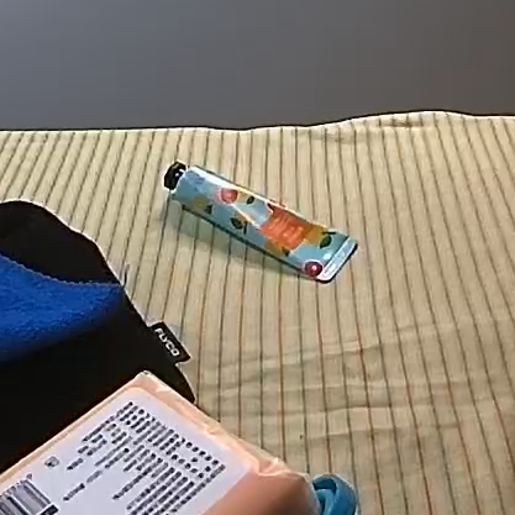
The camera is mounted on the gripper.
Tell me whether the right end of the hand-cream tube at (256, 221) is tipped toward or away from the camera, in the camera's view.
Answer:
Toward the camera
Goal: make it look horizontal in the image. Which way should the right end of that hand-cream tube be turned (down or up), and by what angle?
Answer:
Turn it 28 deg up
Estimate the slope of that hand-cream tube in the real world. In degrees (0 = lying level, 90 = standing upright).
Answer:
14 deg
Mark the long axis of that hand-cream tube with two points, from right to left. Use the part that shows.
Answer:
(347, 268) and (166, 172)
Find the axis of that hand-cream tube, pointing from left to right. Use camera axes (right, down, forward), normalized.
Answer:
x=0.85, y=0.47, z=-0.22
